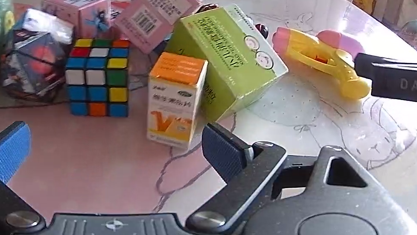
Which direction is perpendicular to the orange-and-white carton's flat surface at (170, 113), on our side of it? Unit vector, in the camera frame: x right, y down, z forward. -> (-0.15, 0.62, -0.77)
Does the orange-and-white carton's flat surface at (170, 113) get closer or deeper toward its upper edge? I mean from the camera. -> Closer
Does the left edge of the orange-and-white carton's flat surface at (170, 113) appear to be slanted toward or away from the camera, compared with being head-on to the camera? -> Away
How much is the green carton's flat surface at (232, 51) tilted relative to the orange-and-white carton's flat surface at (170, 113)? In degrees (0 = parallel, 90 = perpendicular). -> 67 degrees
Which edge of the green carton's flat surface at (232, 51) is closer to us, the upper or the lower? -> Lower
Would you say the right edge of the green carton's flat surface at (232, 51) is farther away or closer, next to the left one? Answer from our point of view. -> Farther away
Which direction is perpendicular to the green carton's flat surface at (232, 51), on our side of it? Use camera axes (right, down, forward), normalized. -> (0.34, -0.35, -0.87)
